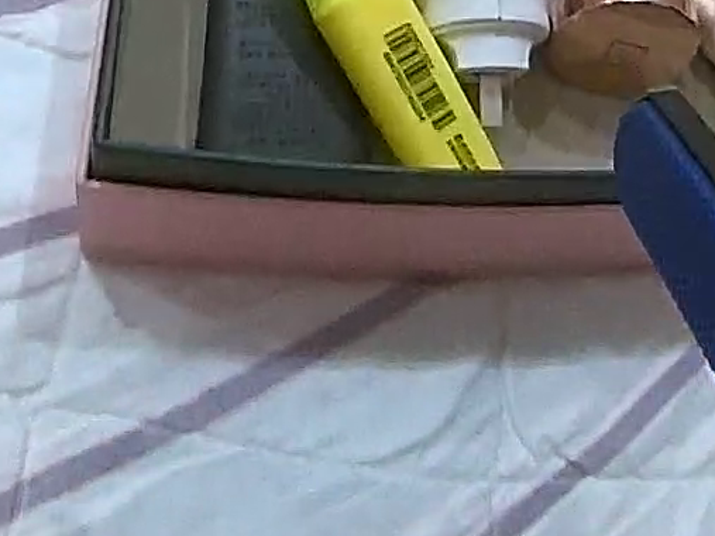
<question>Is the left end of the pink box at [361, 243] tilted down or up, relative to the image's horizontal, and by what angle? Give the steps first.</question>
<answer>Ends: left [75, 217]; right [647, 240]
Result: 2 deg up</answer>
